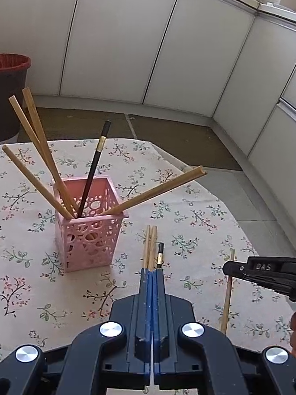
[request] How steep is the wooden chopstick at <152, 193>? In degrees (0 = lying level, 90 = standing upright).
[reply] 55°
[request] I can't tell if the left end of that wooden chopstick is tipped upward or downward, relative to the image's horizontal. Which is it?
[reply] down
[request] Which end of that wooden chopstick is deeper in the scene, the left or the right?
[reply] left
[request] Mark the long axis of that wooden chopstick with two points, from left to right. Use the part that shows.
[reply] <100, 217> and <204, 169>
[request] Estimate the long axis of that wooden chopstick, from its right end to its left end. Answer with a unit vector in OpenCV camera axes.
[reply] [-0.73, 0.33, 0.59]
